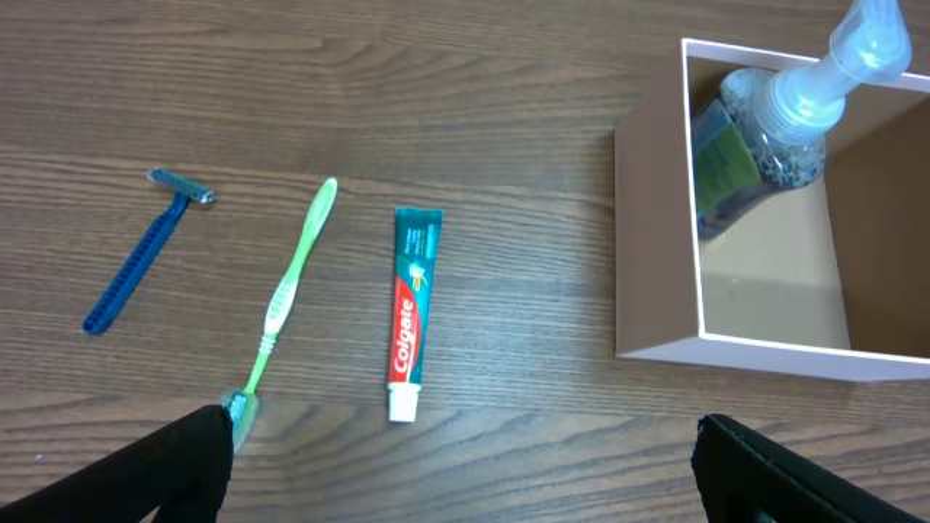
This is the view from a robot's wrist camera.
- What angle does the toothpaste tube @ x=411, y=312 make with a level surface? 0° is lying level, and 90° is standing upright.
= 1 degree
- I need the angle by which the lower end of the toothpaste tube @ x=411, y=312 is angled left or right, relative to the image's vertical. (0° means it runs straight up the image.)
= 6 degrees left
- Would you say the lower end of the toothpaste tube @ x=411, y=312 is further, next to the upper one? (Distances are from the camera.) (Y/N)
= N
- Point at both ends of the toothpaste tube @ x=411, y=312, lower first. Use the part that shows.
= x=399, y=421 and x=422, y=209
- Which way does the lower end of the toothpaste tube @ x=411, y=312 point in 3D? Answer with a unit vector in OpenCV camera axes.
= x=-0.07, y=0.96, z=-0.29
